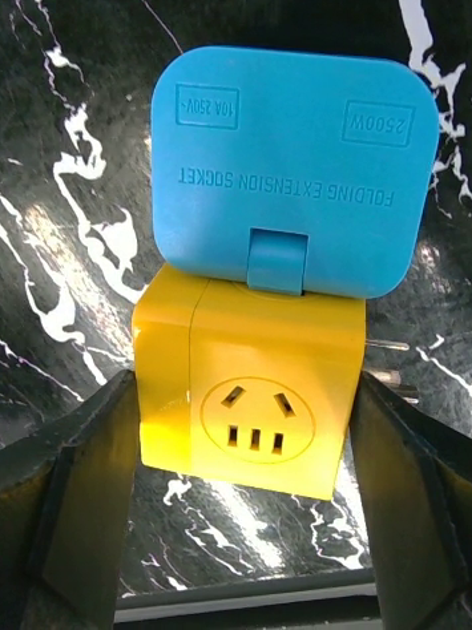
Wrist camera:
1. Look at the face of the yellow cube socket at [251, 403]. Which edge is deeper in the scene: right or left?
Left.
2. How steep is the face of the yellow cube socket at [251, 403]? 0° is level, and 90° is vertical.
1 degree.
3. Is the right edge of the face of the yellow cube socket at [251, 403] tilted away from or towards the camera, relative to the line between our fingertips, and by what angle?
Towards by 11 degrees.
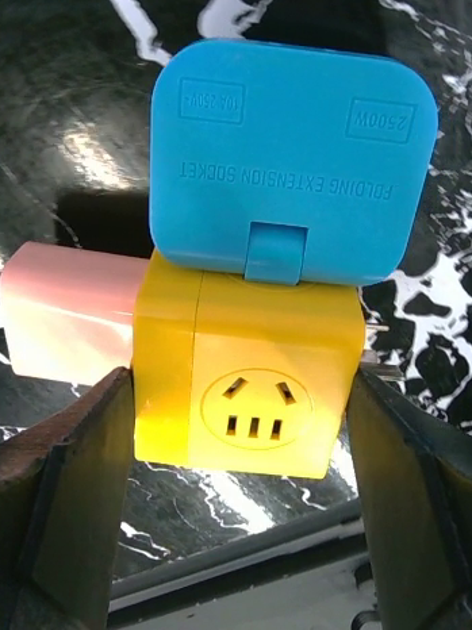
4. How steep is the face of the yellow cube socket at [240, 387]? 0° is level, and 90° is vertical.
6 degrees.
